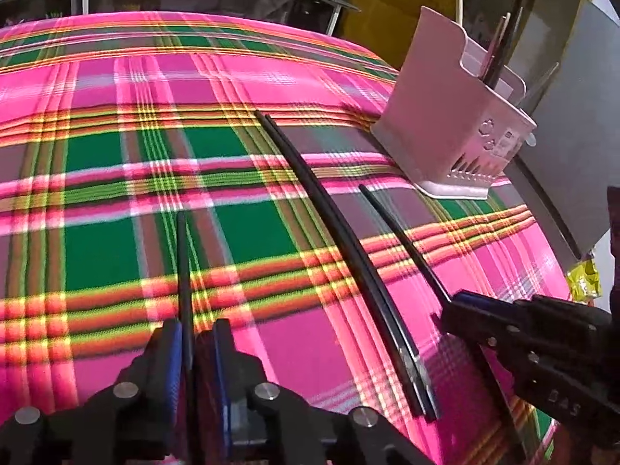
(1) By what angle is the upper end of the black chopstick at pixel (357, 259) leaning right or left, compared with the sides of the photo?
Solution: 29° left
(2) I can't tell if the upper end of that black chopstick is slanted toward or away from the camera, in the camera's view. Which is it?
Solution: away
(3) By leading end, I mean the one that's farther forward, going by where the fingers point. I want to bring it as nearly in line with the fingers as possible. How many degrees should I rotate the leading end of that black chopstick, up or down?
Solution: turn it 42° down
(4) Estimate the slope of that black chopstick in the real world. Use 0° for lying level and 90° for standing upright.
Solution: 0°
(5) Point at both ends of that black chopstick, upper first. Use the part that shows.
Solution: (258, 109) and (430, 422)
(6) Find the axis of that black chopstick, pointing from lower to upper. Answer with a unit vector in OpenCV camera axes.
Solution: (-0.45, -0.79, 0.42)
